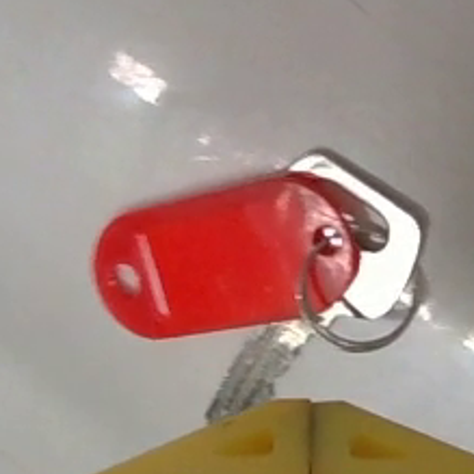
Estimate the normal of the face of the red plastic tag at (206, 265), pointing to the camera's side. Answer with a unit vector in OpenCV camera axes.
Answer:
(-0.45, 0.27, -0.85)
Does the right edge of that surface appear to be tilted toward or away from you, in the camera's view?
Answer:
toward
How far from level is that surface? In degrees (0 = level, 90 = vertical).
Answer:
1°
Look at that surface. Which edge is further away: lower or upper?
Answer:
lower
